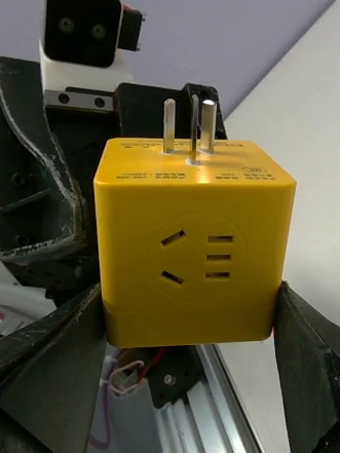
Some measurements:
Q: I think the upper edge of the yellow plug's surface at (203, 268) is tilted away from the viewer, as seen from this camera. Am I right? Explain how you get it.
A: Normal (right, down, forward): [0.06, 0.43, -0.90]
Result: No
